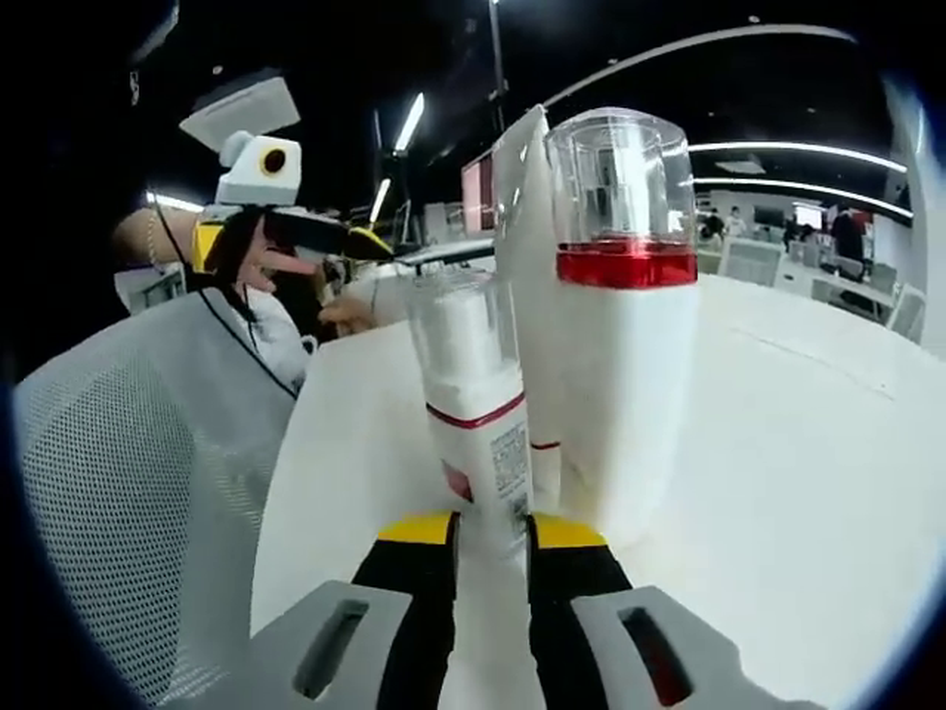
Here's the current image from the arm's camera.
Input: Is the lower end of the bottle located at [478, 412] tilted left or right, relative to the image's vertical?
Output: Right
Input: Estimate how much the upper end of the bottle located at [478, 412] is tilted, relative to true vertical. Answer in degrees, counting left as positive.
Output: 0
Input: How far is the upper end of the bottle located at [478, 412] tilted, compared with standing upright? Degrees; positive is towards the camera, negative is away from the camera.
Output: -5
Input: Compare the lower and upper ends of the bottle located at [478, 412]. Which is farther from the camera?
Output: The lower end
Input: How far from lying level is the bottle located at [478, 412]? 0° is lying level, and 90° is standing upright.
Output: 85°
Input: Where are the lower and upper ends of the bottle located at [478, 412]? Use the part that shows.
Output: [504, 554] and [455, 270]
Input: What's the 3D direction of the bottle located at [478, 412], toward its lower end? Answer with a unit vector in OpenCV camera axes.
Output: [0.15, 0.95, 0.26]
